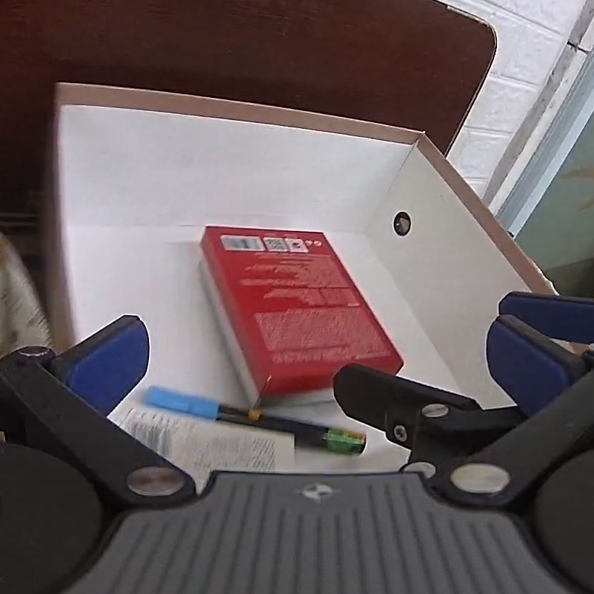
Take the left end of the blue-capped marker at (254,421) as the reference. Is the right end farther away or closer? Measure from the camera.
Farther away.
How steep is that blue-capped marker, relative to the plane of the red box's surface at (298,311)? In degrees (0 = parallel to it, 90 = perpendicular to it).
4°.
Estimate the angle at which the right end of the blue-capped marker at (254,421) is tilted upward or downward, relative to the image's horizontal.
Down by 14°.
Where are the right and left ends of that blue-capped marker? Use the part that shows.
(366,444) and (143,390)
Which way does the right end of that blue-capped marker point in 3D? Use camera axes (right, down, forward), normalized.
x=0.92, y=0.28, z=0.27
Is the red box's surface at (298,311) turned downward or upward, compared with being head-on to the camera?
Up.
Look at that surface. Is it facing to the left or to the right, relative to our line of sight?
Right.
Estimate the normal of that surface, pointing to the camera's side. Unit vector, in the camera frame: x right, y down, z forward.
x=0.33, y=-0.70, z=-0.64
